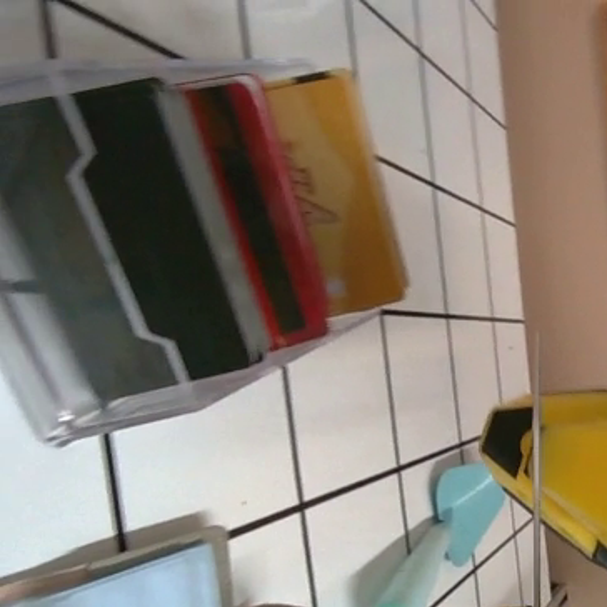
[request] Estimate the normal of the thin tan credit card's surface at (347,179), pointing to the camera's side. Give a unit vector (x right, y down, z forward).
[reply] (-0.02, 0.11, -0.99)
